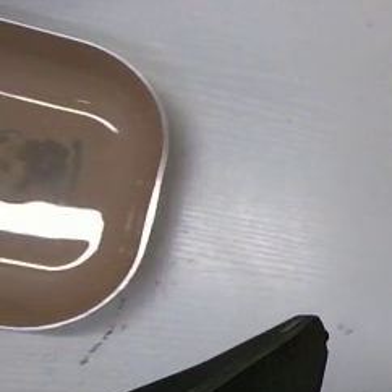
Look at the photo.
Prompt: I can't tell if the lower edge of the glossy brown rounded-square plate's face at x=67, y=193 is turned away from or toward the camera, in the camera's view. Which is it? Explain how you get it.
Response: Normal (right, down, forward): [-0.14, -0.14, -0.98]
Result: toward

